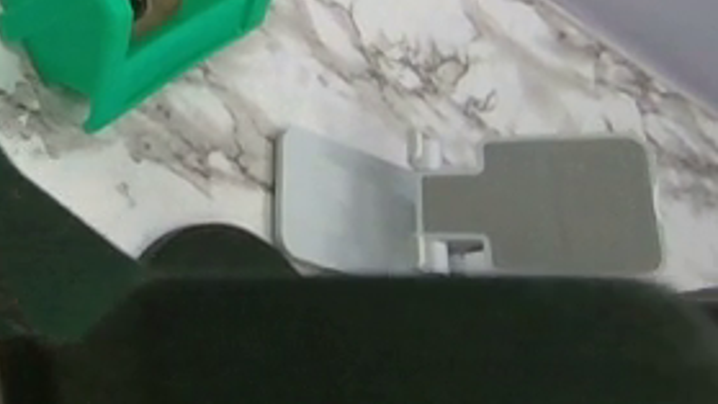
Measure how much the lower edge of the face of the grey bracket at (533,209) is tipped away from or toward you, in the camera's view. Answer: toward me by 12 degrees
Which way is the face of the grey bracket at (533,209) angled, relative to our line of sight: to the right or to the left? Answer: to the left
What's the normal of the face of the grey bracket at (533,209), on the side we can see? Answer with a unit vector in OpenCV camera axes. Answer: [-0.27, -0.20, -0.94]
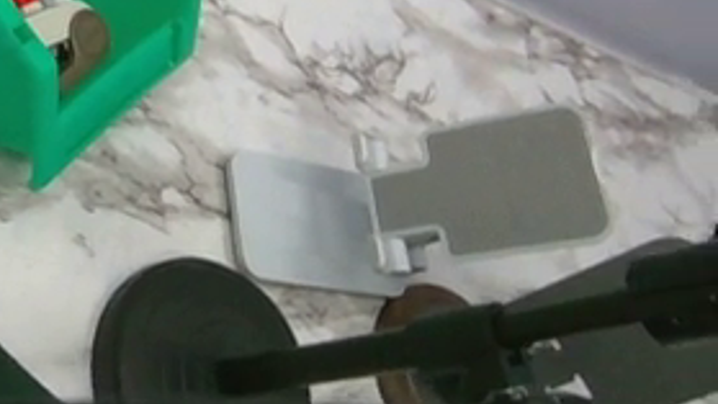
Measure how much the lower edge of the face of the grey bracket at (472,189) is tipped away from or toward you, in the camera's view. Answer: toward me by 11 degrees
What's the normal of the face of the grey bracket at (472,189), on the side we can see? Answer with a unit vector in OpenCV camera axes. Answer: [-0.28, -0.17, -0.95]
